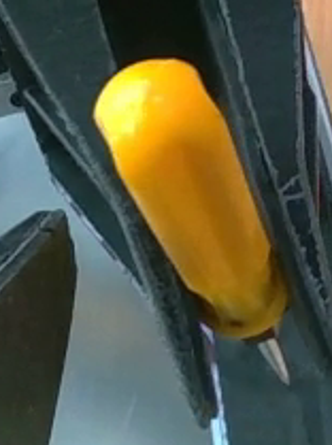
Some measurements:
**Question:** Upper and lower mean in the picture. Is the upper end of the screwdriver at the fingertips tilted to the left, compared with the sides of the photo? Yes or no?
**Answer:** Yes

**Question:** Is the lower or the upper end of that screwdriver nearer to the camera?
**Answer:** Upper

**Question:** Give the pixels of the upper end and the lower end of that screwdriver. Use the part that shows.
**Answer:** (x=137, y=63) and (x=282, y=383)

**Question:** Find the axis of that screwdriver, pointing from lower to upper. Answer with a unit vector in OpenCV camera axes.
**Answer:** x=-0.26, y=-0.47, z=-0.84

